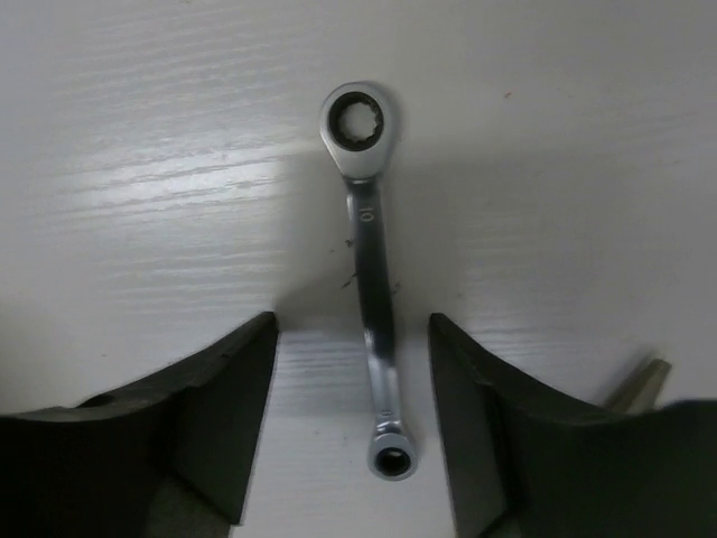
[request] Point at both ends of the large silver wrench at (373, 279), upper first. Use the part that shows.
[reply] (352, 83) and (394, 480)
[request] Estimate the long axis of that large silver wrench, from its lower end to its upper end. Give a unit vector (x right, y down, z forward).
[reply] [-0.11, -0.93, -0.34]
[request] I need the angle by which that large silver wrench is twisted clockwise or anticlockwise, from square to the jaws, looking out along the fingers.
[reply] anticlockwise by 7°
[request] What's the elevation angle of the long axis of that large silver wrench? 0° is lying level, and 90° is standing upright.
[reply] 2°
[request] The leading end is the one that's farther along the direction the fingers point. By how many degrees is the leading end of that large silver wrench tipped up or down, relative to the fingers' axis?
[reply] up by 60°
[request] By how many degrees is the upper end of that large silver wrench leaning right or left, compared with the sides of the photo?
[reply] left by 6°
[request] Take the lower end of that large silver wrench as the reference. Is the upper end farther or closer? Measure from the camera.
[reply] closer
